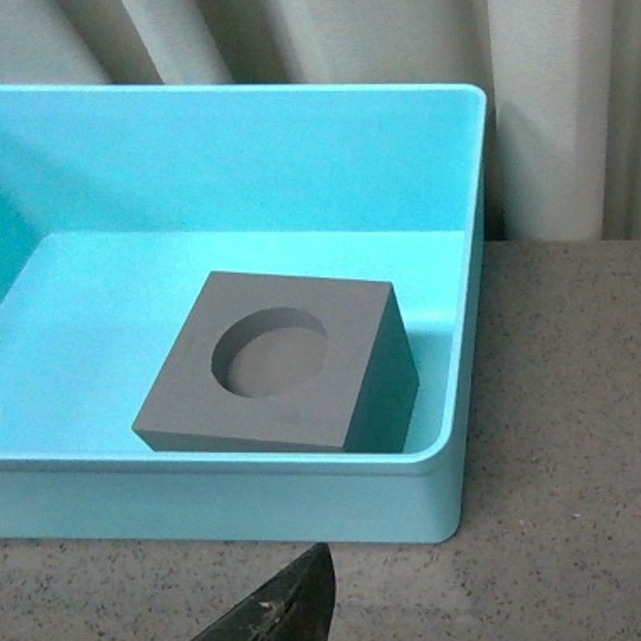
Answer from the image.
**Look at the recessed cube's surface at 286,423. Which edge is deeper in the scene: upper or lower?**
The upper edge.

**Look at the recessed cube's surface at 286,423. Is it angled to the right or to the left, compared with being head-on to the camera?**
To the left.

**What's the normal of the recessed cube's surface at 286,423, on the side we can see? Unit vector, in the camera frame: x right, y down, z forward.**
(-0.25, -0.65, -0.72)

